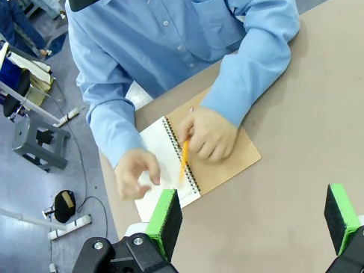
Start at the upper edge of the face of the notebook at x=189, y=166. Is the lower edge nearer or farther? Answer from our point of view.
nearer
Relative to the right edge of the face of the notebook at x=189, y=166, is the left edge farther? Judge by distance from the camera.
yep
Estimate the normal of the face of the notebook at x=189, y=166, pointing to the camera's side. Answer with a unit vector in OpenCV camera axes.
[-0.45, -0.35, -0.82]
